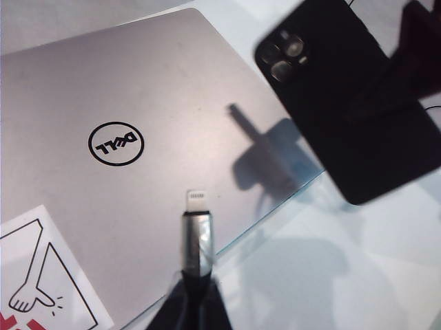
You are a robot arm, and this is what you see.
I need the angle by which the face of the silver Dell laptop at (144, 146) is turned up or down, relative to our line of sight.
up by 31 degrees
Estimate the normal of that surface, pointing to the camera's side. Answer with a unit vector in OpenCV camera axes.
[0.27, -0.47, -0.84]
